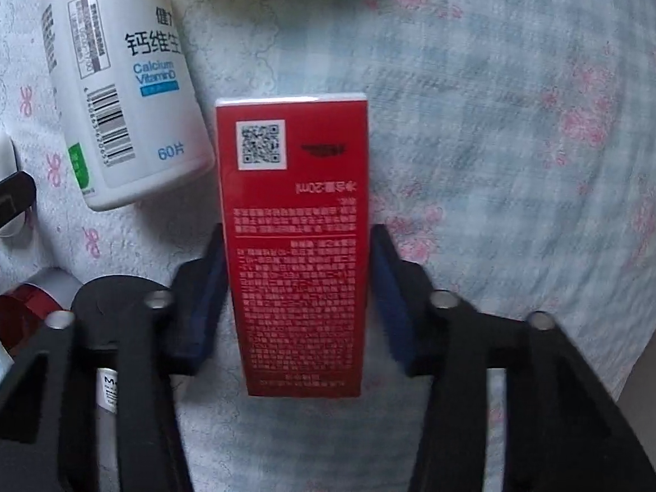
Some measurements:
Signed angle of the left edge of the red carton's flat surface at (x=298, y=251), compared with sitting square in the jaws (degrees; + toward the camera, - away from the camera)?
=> -2
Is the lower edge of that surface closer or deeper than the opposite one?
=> Deeper
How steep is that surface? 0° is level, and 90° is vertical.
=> 3 degrees
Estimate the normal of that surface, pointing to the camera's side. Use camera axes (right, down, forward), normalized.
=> [0.06, 0.40, -0.91]
